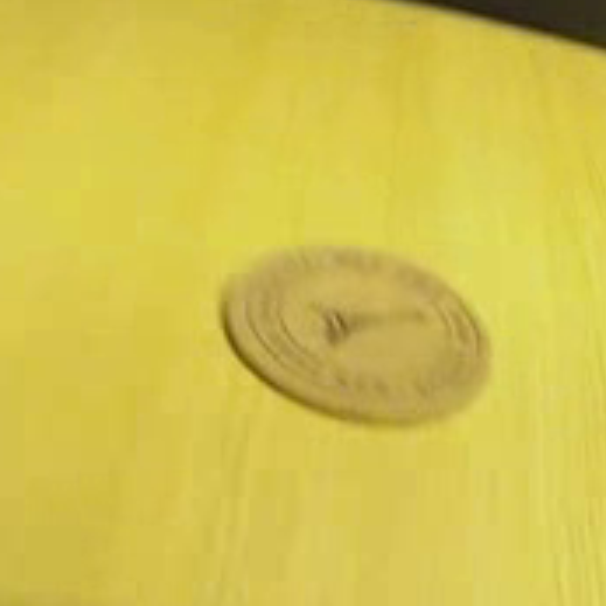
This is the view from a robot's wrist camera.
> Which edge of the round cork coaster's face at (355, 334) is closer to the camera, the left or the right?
the left edge
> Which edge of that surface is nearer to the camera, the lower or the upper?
the lower edge
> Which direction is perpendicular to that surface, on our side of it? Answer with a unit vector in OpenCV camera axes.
(0.20, -0.77, -0.61)
